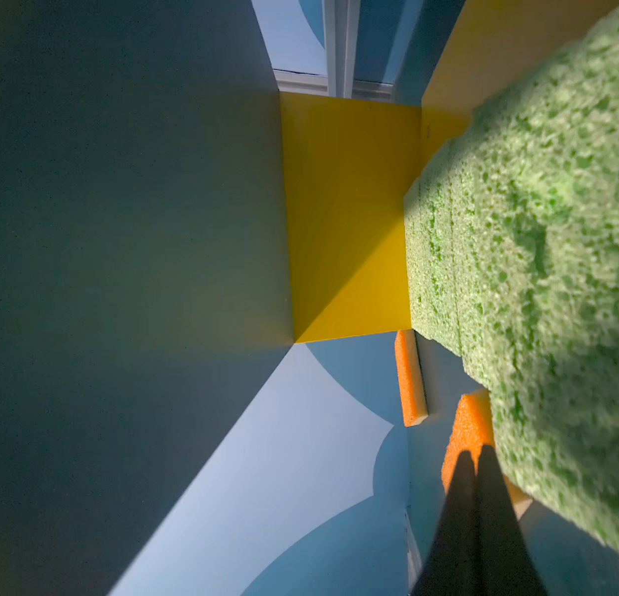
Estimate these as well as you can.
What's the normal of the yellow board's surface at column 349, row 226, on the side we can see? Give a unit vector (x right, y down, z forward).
[-0.07, 0.02, -1.00]
